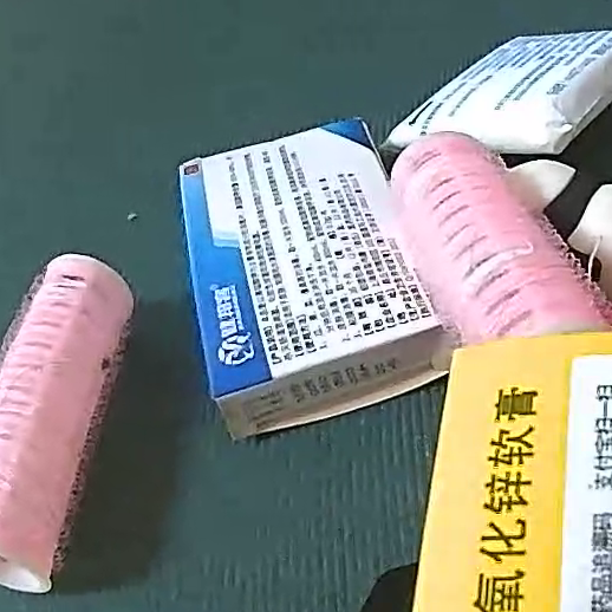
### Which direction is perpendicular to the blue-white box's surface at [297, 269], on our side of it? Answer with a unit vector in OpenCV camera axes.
[-0.18, -0.67, -0.72]

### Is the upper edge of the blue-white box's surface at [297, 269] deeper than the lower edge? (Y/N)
Y

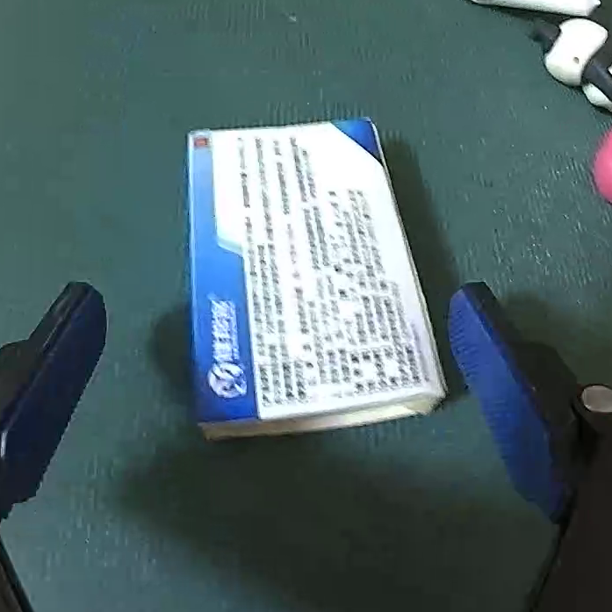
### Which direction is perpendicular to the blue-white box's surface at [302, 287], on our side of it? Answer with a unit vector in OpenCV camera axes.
[0.07, -0.36, -0.93]

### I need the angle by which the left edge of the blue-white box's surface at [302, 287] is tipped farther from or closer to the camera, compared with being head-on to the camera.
4° closer

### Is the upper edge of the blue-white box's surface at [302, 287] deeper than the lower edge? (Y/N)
Y

